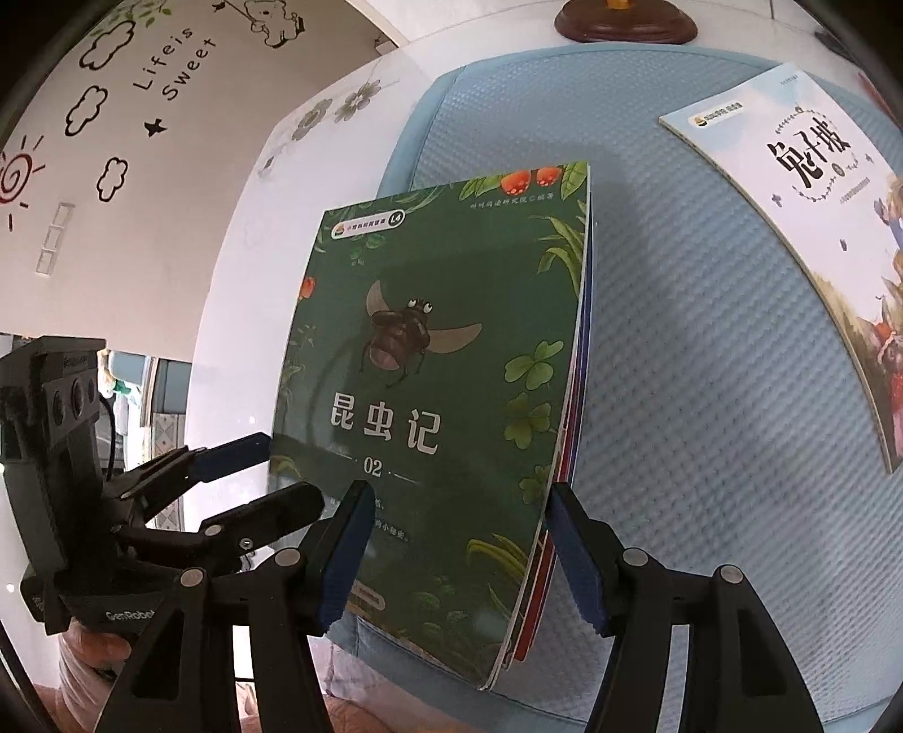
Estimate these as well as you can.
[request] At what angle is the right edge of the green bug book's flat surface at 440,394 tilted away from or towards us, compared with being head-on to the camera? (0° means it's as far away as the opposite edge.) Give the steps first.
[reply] Normal (right, down, forward): [-0.49, -0.17, -0.86]
Result: towards us by 31°
